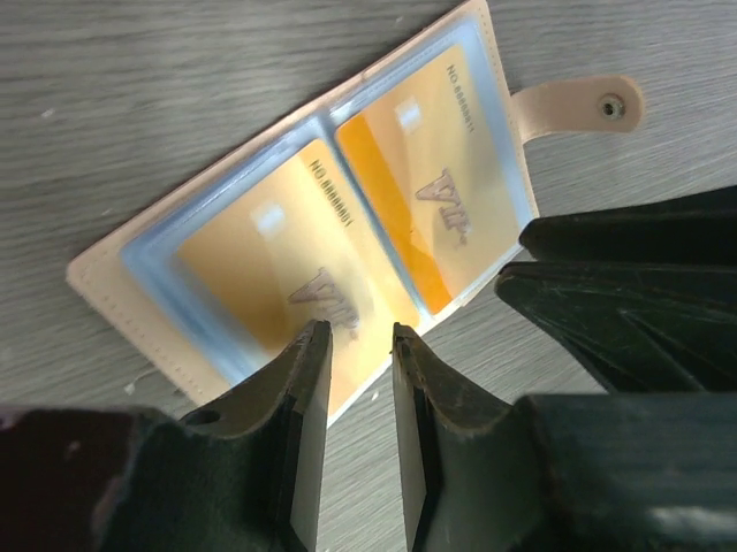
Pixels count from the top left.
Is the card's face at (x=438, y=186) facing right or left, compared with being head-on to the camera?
right
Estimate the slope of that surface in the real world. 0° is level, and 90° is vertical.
2°
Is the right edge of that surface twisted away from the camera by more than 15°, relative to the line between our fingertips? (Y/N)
Y
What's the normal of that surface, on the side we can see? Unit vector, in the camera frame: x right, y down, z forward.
x=0.52, y=0.25, z=-0.82
